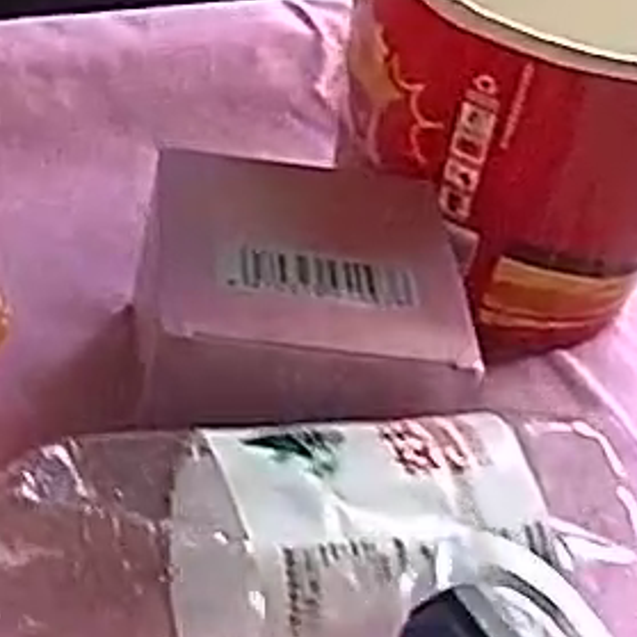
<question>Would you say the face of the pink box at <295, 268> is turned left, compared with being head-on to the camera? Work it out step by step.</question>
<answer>Normal (right, down, forward): x=0.23, y=-0.75, z=-0.62
Result: no</answer>
